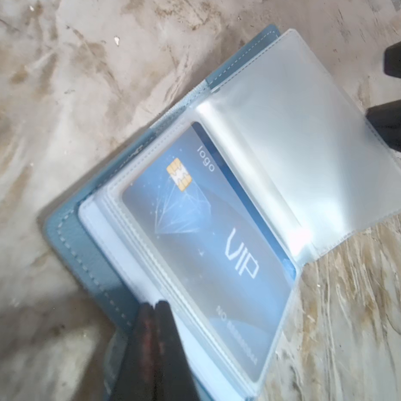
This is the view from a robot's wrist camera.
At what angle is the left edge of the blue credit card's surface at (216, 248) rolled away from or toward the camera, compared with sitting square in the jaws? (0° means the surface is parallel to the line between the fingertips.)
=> 34° toward the camera
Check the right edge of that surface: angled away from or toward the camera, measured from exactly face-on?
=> away from the camera
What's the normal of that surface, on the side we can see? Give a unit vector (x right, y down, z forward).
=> x=0.67, y=-0.19, z=-0.72
